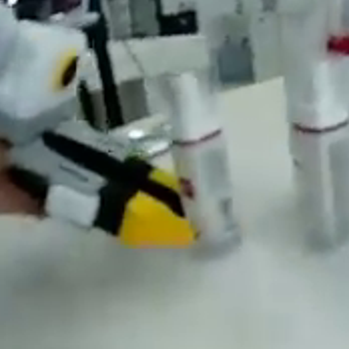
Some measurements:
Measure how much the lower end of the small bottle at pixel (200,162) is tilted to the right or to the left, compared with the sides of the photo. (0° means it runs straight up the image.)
To the right by 10°.
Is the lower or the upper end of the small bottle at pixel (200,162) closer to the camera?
The upper end.
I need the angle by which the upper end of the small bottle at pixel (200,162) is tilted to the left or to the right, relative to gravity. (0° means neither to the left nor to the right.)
To the right by 1°.
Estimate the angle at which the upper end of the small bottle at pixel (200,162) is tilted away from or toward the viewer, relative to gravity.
Away from the viewer by 1°.
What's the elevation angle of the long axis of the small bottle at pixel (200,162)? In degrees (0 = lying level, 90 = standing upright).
88°.
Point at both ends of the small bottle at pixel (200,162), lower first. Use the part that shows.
(219,252) and (186,71)
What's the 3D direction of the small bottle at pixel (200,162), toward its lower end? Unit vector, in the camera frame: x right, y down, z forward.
x=0.21, y=0.92, z=0.33
